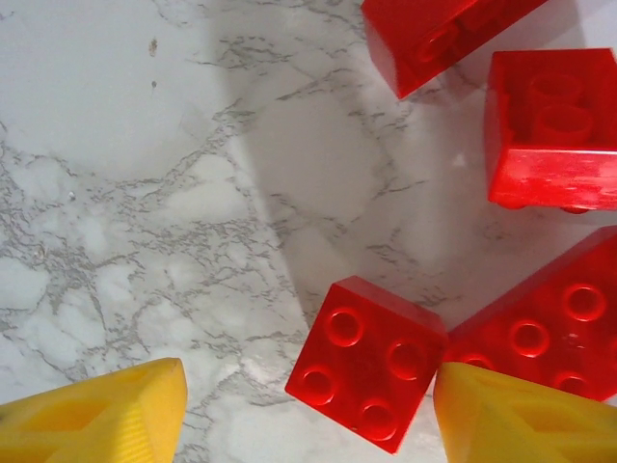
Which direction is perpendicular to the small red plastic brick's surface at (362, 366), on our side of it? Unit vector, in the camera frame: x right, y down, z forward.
(-0.20, -0.08, -0.98)
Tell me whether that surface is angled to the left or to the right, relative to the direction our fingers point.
left
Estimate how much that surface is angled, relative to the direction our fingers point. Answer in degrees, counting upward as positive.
29
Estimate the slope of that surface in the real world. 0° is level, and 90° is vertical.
4°
